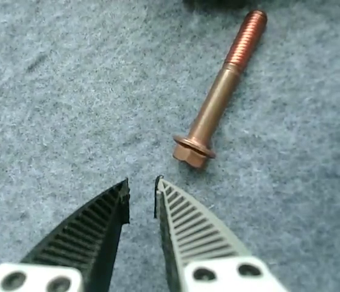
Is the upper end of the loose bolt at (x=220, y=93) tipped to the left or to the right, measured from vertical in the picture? Right.
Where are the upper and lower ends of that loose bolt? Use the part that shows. (x=260, y=10) and (x=187, y=163)
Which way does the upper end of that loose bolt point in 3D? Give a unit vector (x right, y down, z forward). x=0.43, y=-0.90, z=0.04
